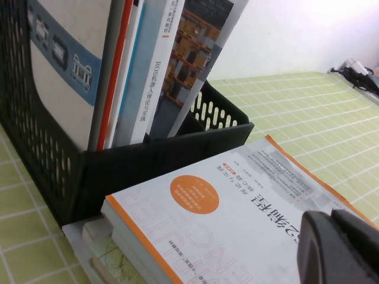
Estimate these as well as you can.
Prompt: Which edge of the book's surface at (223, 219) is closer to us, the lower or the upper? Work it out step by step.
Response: Normal (right, down, forward): x=0.31, y=-0.77, z=-0.55
Result: Lower

